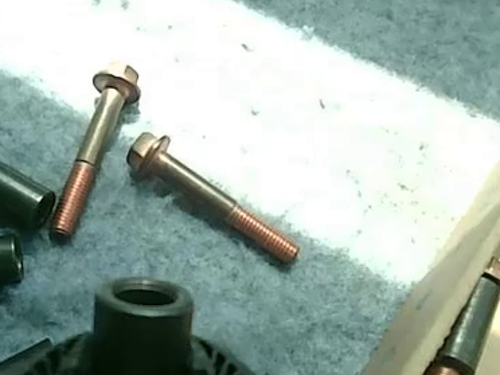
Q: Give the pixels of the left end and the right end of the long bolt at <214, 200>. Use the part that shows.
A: <133, 143> and <295, 257>
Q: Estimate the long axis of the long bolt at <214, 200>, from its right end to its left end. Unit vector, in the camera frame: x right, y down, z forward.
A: [-0.82, -0.58, 0.01]
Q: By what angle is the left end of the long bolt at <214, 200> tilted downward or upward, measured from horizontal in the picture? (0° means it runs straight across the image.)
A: 35° up.
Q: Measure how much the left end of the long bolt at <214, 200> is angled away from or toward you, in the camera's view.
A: 3° away.
